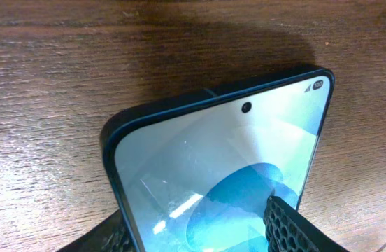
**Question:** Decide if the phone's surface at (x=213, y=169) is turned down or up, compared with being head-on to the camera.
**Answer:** down

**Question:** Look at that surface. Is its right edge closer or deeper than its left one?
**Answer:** deeper

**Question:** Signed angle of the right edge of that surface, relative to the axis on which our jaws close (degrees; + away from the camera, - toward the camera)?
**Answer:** 22

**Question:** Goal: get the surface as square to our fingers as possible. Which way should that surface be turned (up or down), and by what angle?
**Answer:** turn it 2 degrees up

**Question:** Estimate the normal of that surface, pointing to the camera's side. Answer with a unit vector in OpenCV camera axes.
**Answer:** x=0.29, y=0.45, z=-0.85

